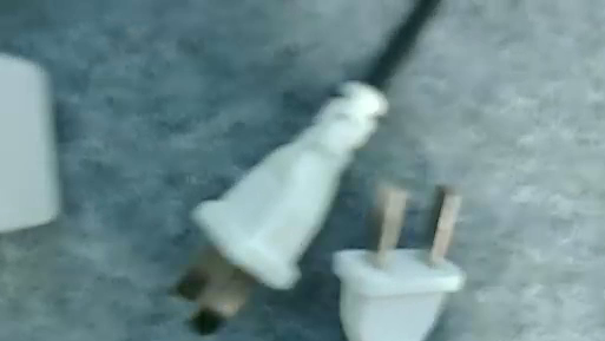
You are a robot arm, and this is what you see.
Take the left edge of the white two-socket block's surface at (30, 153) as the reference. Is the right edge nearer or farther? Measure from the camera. Farther.
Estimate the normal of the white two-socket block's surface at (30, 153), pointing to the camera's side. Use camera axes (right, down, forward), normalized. (0.98, 0.07, -0.18)
